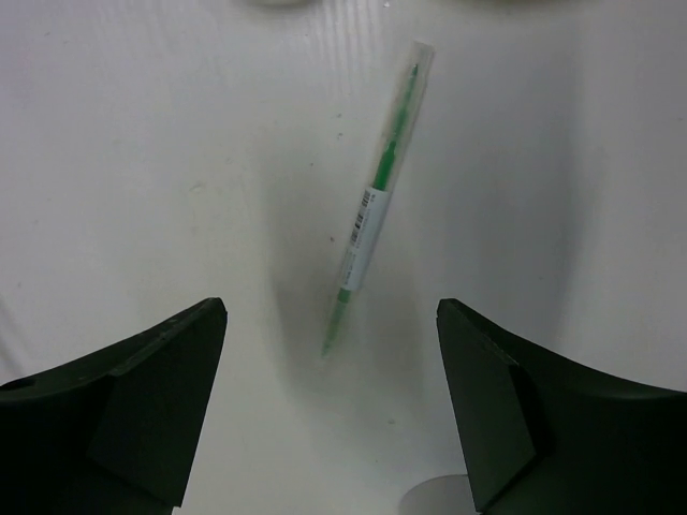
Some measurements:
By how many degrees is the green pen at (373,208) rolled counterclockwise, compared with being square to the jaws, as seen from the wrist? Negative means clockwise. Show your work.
Ends: upper (426,44); lower (325,357)
Axis, lower to upper (right, down, forward): (0.26, -0.85, -0.46)
Fingers: (0.00, -0.77, 0.64)
Result: -17
